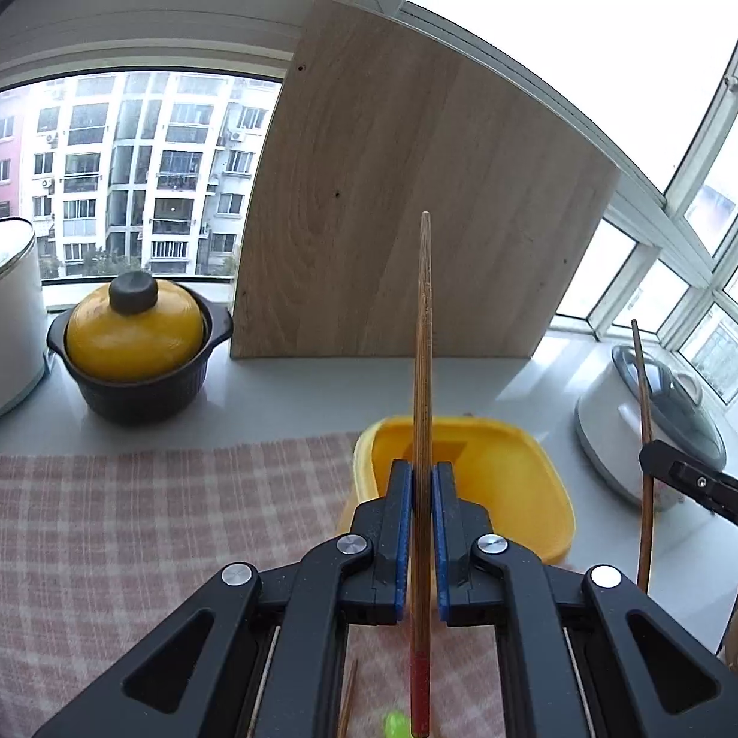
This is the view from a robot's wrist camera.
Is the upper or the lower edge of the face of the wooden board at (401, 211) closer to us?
the upper edge
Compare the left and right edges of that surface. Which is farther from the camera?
the right edge
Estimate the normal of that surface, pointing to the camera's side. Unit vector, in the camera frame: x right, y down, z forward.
x=0.38, y=0.59, z=-0.71
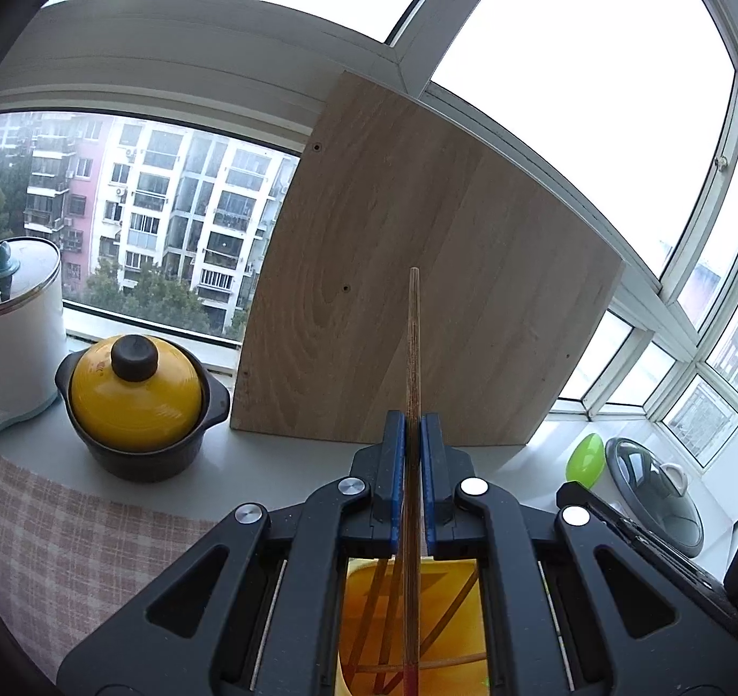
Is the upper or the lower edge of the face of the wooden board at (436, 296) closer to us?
the upper edge
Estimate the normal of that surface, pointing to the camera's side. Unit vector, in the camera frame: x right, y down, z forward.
x=0.28, y=0.48, z=-0.83
